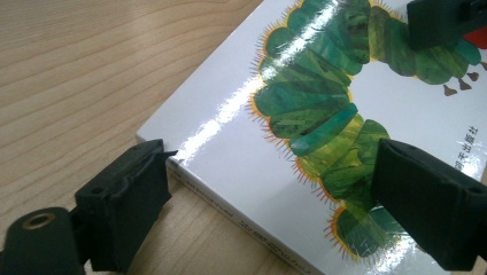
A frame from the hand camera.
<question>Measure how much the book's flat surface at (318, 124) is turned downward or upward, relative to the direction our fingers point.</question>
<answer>37 deg upward.</answer>
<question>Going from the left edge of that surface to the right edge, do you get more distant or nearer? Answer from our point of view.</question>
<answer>More distant.</answer>
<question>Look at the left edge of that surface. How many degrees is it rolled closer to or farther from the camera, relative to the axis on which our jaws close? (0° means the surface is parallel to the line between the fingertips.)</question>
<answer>8 deg closer to the camera.</answer>
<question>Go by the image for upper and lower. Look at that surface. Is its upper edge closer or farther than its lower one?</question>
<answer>Farther.</answer>
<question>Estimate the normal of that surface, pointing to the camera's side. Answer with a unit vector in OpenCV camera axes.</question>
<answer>(0.13, -0.33, -0.94)</answer>
